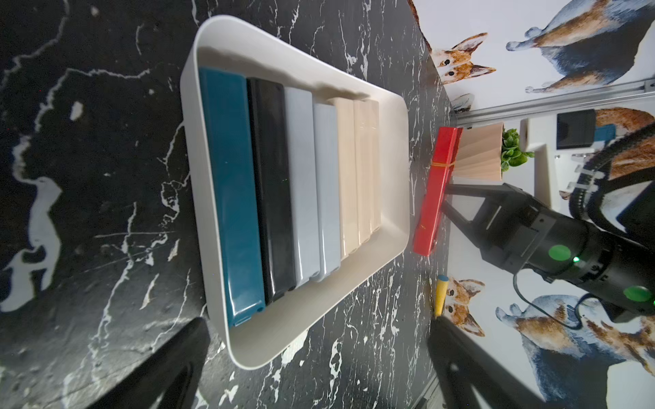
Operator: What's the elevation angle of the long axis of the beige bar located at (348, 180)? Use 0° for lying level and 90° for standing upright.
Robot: 4 degrees
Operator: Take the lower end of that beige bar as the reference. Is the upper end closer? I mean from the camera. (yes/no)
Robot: yes
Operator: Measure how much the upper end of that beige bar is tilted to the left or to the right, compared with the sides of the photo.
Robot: 2 degrees left
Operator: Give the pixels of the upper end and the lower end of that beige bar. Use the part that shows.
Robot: (345, 97) and (350, 259)
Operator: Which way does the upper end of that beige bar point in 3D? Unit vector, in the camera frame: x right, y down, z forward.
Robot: [-0.05, -0.97, -0.24]
